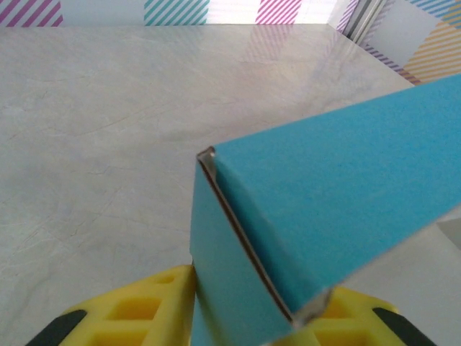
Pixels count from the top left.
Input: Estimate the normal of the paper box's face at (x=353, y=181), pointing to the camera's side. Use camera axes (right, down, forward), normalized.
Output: [0.08, -0.67, -0.74]
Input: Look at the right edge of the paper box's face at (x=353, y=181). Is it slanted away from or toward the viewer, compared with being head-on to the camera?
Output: Away from the viewer.
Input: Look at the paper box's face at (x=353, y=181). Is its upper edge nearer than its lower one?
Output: Nope.
